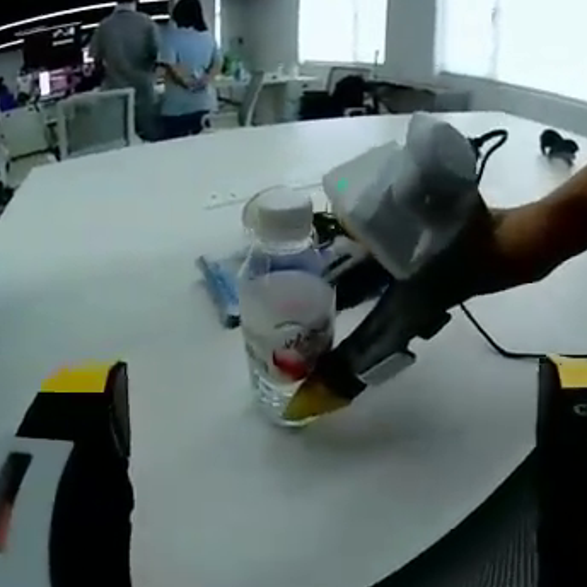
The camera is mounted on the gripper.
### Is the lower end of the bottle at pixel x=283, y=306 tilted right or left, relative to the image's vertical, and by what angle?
left by 2°

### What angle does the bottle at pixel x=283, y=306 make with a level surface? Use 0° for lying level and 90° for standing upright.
81°

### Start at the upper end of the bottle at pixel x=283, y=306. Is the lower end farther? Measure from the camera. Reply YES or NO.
YES

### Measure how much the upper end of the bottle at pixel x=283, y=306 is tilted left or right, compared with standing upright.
right by 4°

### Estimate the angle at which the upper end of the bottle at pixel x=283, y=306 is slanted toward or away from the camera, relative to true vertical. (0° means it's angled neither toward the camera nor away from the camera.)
away by 8°

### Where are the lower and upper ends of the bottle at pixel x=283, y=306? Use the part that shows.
x=281, y=424 and x=288, y=188

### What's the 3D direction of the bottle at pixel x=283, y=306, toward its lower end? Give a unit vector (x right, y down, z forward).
x=-0.04, y=0.87, z=0.49

